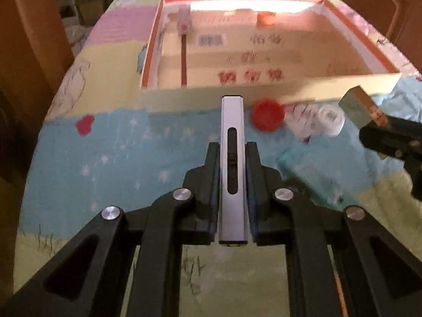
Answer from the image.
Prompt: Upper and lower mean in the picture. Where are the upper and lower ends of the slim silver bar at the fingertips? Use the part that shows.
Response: (231, 96) and (234, 244)

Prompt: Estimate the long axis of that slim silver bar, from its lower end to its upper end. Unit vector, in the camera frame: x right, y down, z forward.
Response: x=0.04, y=-0.85, z=0.53

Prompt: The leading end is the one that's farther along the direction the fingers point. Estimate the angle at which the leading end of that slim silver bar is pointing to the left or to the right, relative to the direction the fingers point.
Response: 1° left

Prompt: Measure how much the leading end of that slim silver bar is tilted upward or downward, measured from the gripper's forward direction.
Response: 26° up

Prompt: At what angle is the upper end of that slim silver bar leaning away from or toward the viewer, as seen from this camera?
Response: 32° away

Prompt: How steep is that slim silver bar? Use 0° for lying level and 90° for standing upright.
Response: 3°

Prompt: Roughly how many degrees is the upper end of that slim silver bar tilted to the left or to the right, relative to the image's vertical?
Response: 1° left

